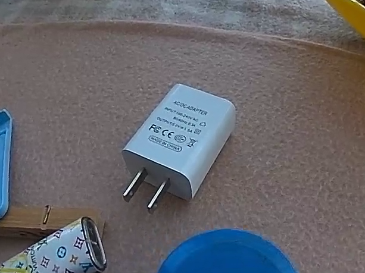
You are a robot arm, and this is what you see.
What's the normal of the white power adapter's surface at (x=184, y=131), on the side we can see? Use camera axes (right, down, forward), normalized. x=-0.06, y=-0.61, z=-0.79
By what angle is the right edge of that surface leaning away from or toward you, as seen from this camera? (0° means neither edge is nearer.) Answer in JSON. {"direction": "toward", "degrees": 4}
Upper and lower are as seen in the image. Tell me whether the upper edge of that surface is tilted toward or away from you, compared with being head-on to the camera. Away
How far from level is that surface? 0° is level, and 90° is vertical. 2°
